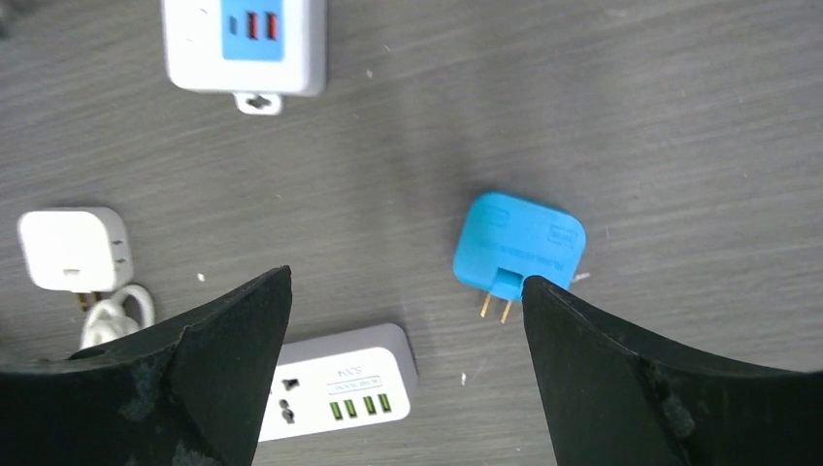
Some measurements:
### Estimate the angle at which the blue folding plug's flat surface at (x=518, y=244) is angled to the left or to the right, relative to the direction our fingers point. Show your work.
Normal (right, down, forward): x=-0.15, y=0.20, z=-0.97
Fingers: x=0.01, y=-0.77, z=0.64
Result: 11° to the left

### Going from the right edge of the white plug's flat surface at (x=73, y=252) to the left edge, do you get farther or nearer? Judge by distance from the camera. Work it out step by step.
Normal (right, down, forward): x=-0.14, y=0.24, z=-0.96
Result: Farther

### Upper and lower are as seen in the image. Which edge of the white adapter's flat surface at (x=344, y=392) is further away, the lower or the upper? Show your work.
Normal (right, down, forward): x=-0.15, y=0.23, z=-0.96
Result: The lower edge

